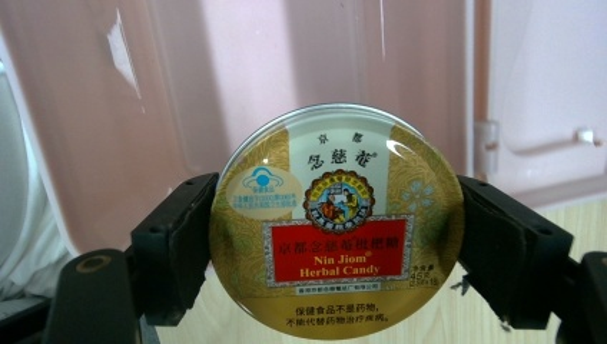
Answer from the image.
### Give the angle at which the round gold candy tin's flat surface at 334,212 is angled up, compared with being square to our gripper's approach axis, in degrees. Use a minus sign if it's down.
0

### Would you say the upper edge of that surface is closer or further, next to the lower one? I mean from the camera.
Closer

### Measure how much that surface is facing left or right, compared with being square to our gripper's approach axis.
3 deg right

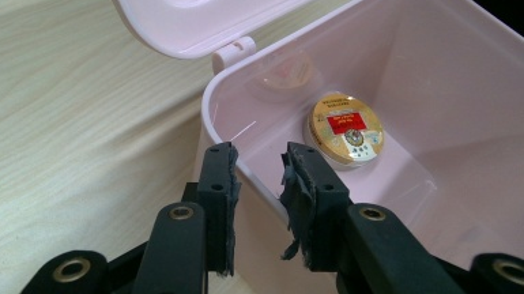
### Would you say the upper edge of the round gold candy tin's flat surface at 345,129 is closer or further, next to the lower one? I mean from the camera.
Further

